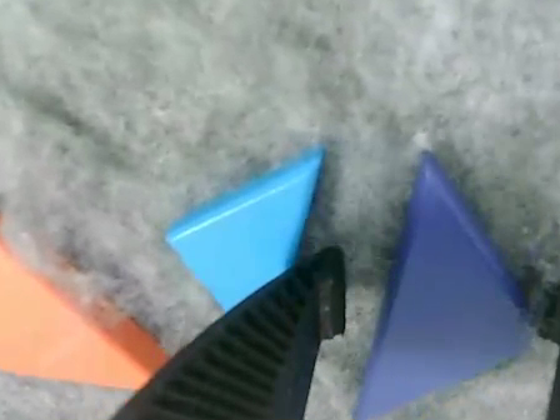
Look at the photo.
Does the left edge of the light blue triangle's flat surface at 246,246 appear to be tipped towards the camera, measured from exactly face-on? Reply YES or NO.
NO
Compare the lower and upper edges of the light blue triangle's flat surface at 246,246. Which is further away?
The lower edge
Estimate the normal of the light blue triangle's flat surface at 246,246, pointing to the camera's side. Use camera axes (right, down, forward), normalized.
[-0.19, 0.47, -0.86]
